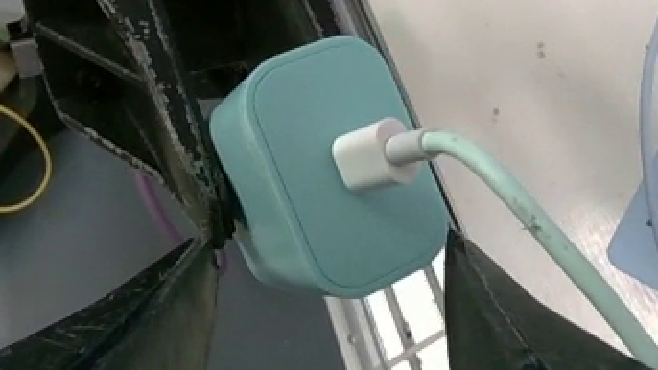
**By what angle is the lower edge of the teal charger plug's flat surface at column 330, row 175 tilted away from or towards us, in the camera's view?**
Towards us by 3°

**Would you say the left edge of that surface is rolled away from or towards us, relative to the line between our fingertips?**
Towards us

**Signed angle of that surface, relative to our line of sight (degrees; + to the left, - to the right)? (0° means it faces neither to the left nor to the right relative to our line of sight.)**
-18

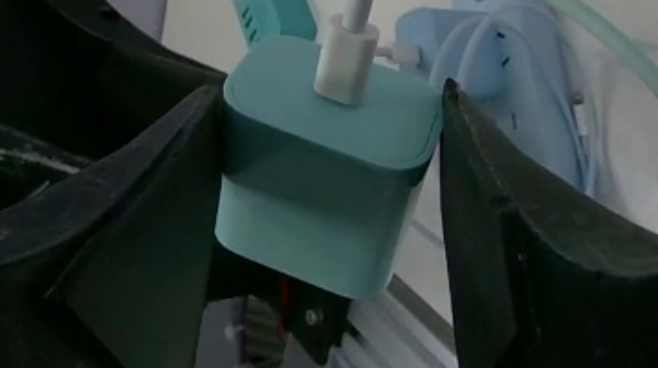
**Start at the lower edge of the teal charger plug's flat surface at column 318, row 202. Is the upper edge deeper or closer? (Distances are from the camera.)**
Closer

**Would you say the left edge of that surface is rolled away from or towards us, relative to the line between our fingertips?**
Away from us

